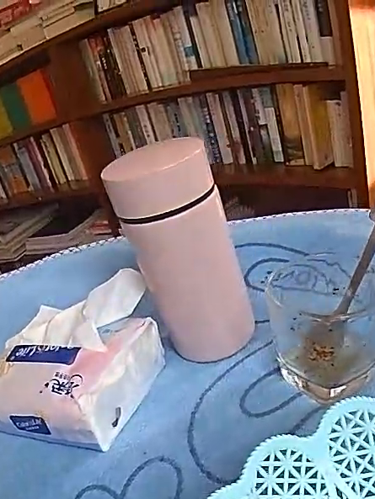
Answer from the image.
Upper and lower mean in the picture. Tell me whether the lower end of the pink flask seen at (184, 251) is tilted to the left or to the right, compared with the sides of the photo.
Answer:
To the right
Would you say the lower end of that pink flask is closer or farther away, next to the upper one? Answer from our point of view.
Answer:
Farther away
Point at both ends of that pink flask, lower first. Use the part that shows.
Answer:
(221, 358) and (147, 145)
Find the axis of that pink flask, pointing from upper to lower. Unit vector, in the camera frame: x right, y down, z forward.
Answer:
x=0.28, y=0.82, z=0.50
